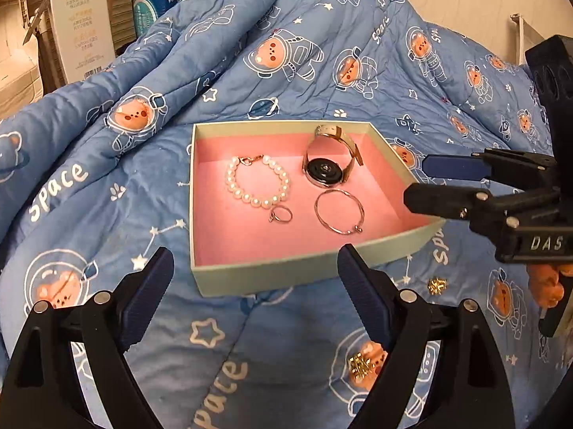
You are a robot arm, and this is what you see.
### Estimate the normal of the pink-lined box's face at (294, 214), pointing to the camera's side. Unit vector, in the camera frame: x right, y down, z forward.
(0.17, -0.59, -0.79)

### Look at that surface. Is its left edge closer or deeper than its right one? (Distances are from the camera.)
Closer.

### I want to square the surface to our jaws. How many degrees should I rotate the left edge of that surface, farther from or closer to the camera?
Turn it farther from the camera by 4 deg.

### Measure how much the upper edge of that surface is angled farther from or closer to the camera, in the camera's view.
Farther from the camera by 37 deg.

